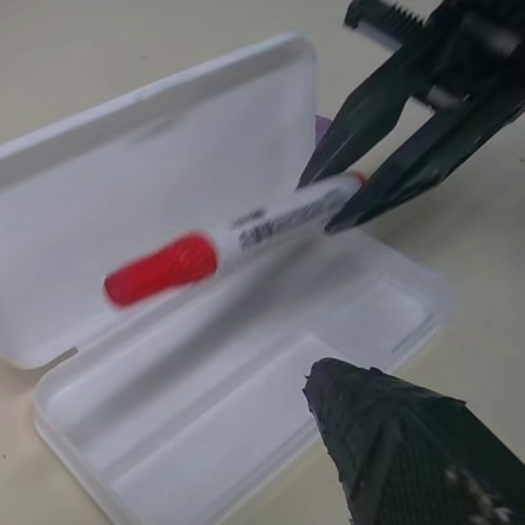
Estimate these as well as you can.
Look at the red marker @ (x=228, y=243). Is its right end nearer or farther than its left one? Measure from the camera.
farther
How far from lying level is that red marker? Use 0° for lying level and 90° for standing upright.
4°
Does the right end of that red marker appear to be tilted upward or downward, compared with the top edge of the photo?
upward
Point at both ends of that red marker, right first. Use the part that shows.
(x=365, y=184) and (x=107, y=295)
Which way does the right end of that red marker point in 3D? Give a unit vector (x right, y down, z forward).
(0.68, -0.32, 0.66)
